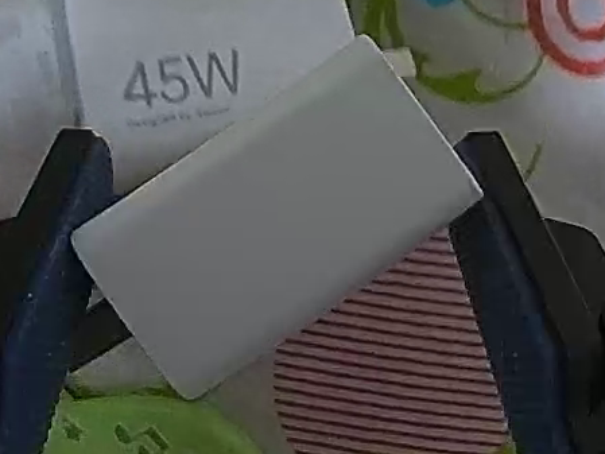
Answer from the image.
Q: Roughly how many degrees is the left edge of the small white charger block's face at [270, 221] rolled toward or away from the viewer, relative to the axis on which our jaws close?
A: Away by 2 deg.
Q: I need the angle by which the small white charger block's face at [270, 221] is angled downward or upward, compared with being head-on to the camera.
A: Down by 5 deg.
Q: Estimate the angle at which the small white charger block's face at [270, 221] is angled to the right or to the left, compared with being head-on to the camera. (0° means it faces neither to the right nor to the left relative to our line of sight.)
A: Left by 3 deg.
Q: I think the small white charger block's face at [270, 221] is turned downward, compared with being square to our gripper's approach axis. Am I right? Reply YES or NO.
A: NO
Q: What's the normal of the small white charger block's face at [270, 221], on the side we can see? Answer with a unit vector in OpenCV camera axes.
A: [-0.01, 0.09, -1.00]
